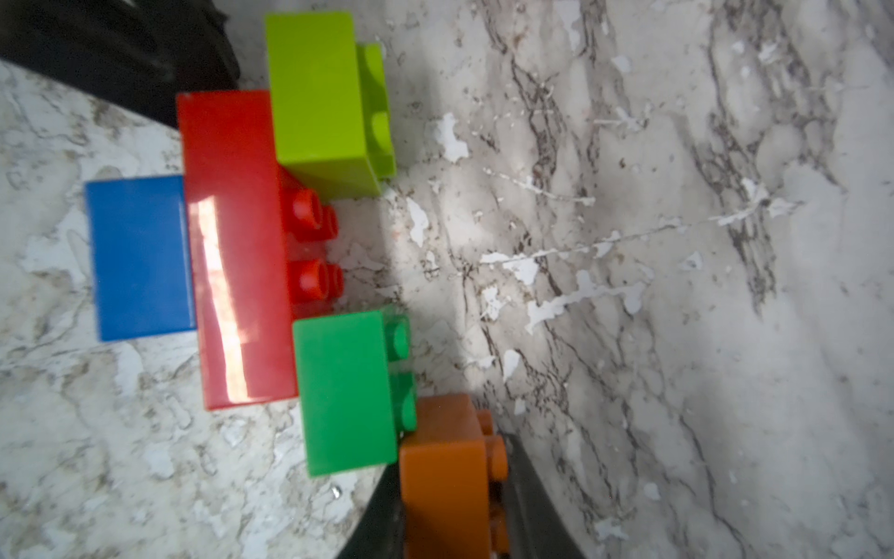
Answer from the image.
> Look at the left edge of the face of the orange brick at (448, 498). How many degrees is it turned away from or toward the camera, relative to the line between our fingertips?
5° toward.
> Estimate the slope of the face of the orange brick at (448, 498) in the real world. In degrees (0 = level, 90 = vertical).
3°.
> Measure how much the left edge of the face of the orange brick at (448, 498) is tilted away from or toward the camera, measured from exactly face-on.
5° toward.
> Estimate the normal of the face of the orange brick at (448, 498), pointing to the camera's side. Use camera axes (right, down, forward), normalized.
x=0.07, y=0.02, z=-1.00
